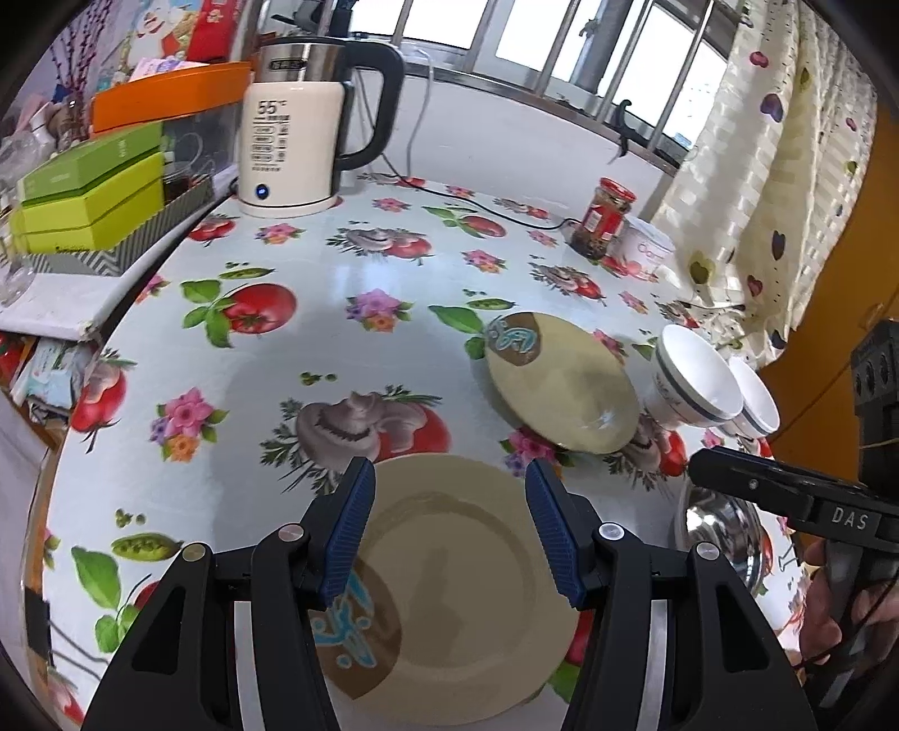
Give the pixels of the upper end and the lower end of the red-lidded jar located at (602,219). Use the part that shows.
(620,184) and (583,255)
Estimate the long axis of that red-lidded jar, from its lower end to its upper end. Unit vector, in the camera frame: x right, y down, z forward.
(0.24, -0.65, -0.72)
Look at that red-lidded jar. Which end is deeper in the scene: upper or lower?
lower
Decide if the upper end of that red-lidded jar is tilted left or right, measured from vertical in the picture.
right
